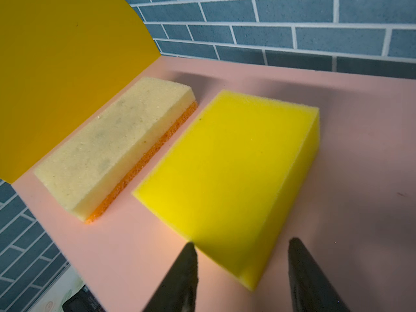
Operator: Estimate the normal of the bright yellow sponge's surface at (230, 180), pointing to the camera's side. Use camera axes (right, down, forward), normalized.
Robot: [-0.33, -0.55, -0.77]
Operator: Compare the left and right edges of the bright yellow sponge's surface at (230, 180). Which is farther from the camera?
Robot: left
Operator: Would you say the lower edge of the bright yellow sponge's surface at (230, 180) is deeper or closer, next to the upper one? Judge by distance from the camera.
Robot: closer
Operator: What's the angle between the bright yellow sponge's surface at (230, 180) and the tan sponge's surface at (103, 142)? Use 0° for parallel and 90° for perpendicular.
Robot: 2°
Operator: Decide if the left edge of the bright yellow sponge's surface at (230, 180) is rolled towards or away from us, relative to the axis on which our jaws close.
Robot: away
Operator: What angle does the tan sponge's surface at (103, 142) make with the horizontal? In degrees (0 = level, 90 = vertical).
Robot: 1°
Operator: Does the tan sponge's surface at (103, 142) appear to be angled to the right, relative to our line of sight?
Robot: nope
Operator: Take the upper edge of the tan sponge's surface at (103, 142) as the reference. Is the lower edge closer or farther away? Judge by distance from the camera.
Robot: closer
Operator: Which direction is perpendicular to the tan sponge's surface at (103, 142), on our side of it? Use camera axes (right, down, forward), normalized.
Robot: [-0.34, -0.58, -0.74]
